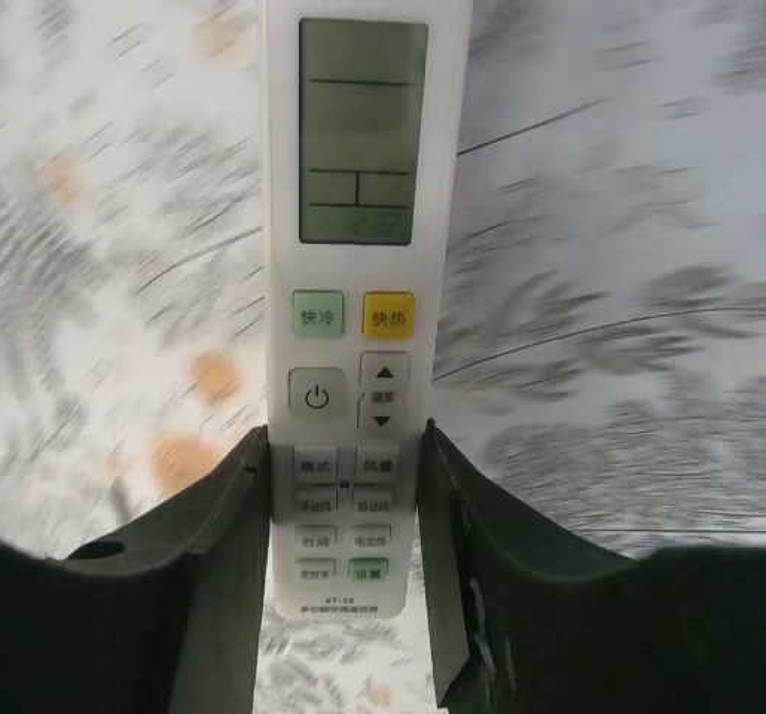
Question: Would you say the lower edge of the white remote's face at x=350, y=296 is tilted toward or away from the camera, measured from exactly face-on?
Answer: away

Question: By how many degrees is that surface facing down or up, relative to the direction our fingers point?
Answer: up by 24 deg

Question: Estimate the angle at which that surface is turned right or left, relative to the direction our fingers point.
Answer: right by 2 deg

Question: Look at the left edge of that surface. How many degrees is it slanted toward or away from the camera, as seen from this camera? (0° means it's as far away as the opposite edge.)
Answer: toward by 1 deg

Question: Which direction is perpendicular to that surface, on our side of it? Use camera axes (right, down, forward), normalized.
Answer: (0.06, 0.43, -0.90)

